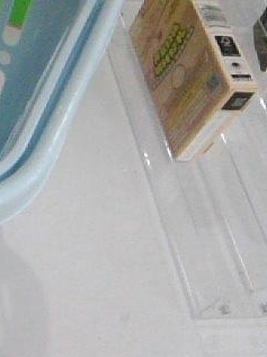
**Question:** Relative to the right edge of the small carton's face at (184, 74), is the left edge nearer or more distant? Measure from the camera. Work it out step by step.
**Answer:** Normal (right, down, forward): (-0.88, -0.02, -0.48)
Result: more distant

